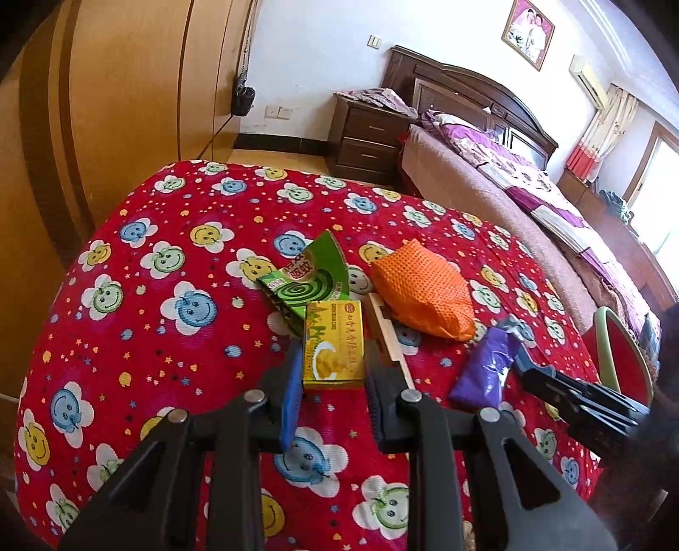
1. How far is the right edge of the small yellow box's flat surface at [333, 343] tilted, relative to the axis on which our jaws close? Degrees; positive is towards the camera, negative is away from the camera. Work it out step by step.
Normal (right, down, forward): x=0.06, y=-0.64, z=-0.76
Line between the fingertips: x=1.00, y=0.01, z=0.02
Result: -2
